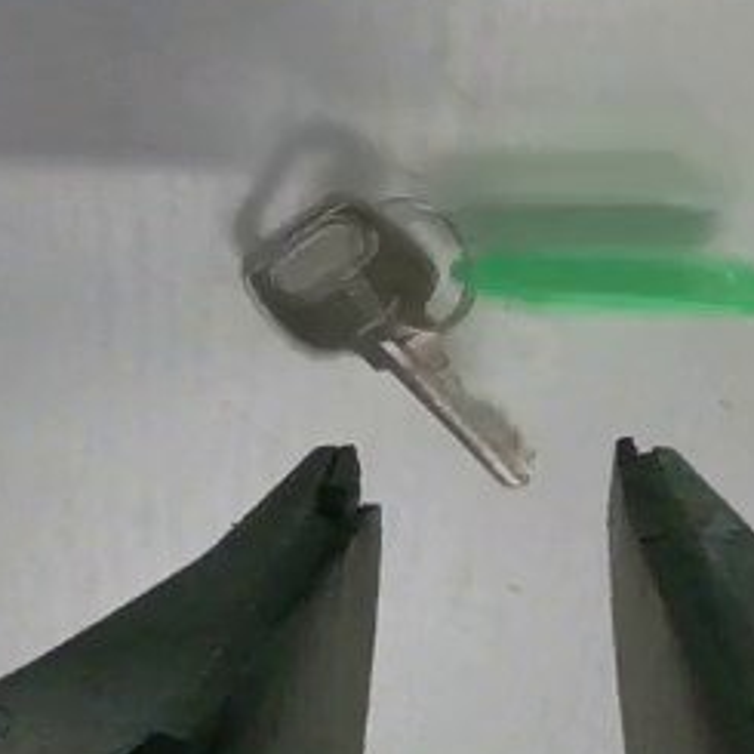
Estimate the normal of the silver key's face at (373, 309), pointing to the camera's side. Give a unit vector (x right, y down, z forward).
x=0.23, y=0.55, z=-0.80

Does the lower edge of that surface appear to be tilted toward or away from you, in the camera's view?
Away.

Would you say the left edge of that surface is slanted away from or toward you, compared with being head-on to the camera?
Toward.

